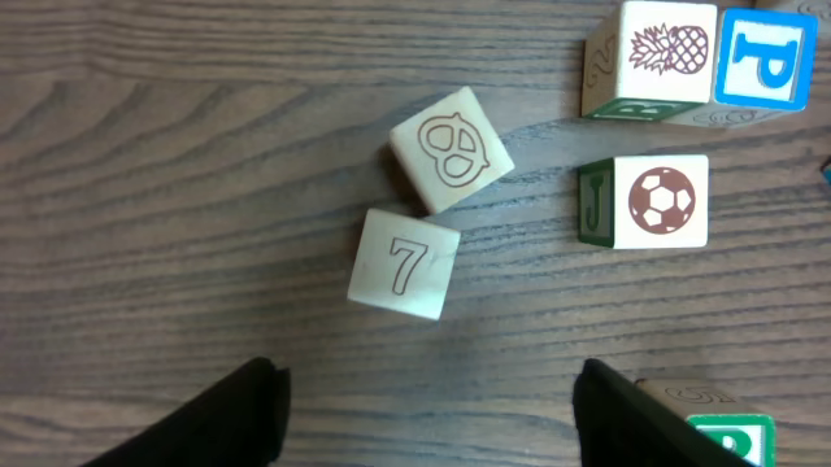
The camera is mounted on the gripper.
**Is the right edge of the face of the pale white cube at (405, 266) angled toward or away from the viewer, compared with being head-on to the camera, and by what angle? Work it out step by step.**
Normal (right, down, forward): [0.01, 0.05, -1.00]
Result: toward by 1°

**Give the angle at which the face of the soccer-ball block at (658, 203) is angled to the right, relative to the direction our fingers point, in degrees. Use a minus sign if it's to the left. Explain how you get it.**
Normal (right, down, forward): [0.01, 0.06, -1.00]
Fingers: [0.01, -0.44, 0.90]
Result: 1

